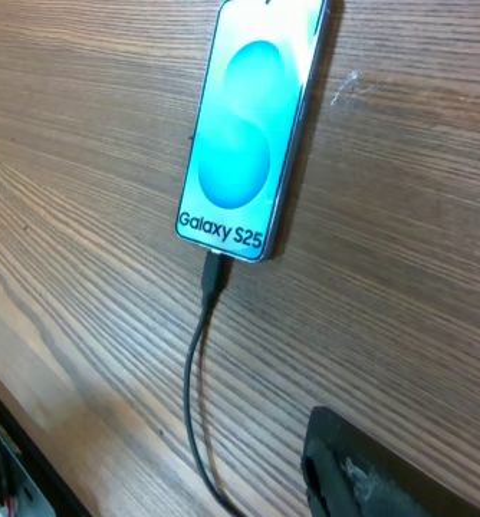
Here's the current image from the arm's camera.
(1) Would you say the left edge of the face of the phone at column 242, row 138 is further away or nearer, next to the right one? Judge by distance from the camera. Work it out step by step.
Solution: Normal (right, down, forward): x=-0.56, y=0.00, z=-0.83
Result: further away
